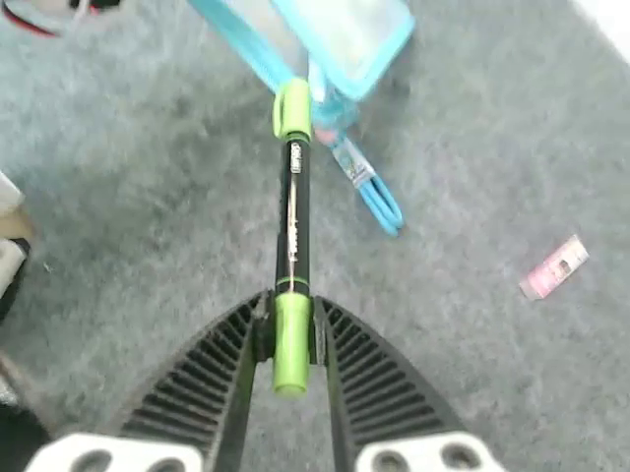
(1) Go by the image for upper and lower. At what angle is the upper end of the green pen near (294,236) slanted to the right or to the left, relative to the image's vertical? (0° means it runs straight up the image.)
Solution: Right by 1°.
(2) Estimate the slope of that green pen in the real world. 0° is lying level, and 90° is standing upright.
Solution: 18°.
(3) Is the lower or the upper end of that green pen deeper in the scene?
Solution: Upper.
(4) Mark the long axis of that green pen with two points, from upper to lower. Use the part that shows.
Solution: (297,79) and (291,394)
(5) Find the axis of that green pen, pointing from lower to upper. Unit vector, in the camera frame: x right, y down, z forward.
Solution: [-0.01, -0.85, 0.53]
